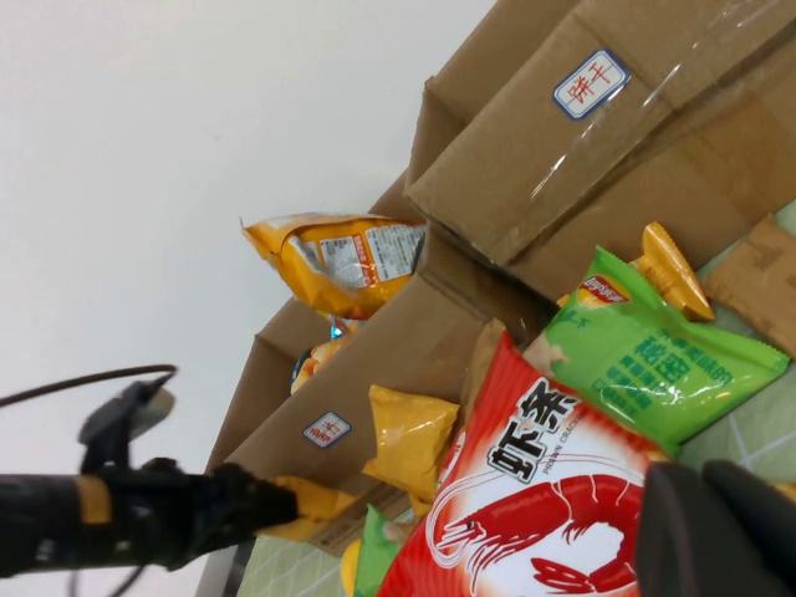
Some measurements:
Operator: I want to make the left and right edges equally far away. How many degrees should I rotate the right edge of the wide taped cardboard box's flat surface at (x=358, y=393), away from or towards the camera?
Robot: turn it away from the camera by 4°
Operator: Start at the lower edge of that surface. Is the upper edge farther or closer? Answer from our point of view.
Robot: closer
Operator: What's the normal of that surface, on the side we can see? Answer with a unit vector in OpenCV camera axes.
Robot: (-0.01, 0.56, -0.83)
